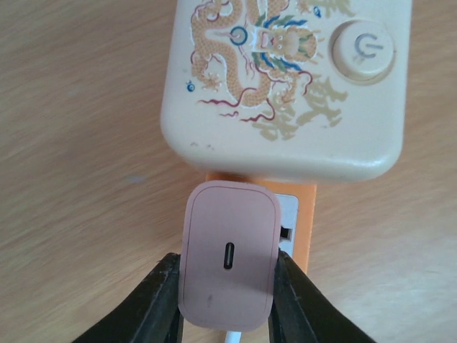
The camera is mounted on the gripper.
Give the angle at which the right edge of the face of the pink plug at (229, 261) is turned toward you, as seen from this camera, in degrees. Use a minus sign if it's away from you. 0
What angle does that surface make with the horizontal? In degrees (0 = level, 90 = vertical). 0 degrees.
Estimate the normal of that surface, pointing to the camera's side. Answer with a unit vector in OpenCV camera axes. x=0.00, y=-0.03, z=-1.00
